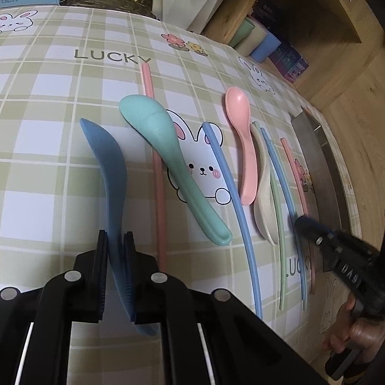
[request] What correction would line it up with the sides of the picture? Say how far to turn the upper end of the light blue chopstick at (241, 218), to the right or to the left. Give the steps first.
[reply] Ends: upper (204, 121); lower (259, 320)
Result: Turn it 16 deg right.
